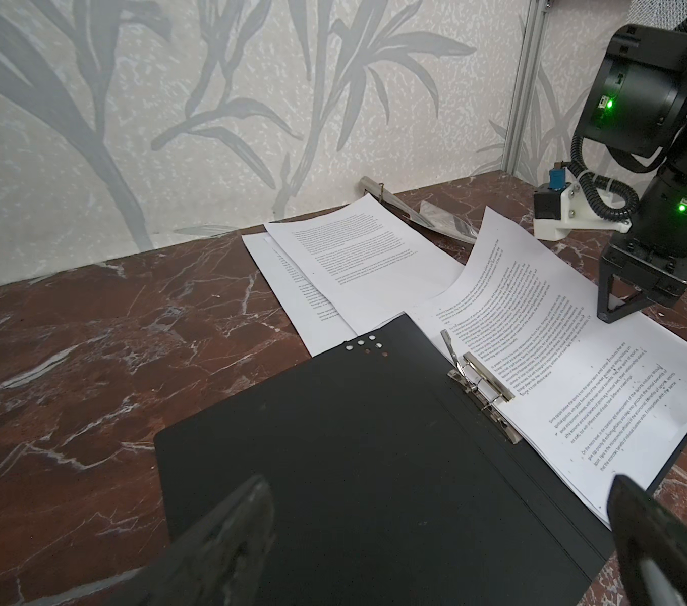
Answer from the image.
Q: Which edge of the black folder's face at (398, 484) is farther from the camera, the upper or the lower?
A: The upper edge
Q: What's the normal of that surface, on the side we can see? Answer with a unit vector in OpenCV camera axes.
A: x=-0.10, y=-0.77, z=-0.63
